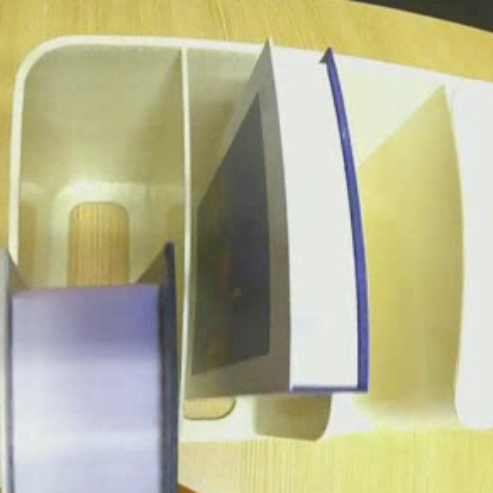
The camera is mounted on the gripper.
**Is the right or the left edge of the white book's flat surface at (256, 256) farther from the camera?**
Left.

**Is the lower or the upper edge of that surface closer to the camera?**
Lower.

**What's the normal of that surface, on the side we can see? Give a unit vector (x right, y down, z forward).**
x=-0.95, y=-0.09, z=-0.29

